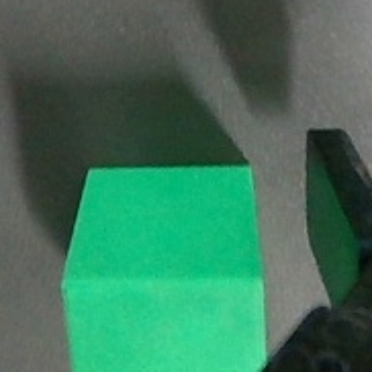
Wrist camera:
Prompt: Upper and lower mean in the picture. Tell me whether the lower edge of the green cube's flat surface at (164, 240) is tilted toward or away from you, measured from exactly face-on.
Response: toward me

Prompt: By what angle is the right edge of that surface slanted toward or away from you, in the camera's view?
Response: 4° toward me

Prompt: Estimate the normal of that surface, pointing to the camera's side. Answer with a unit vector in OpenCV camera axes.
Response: x=-0.03, y=-0.84, z=-0.54

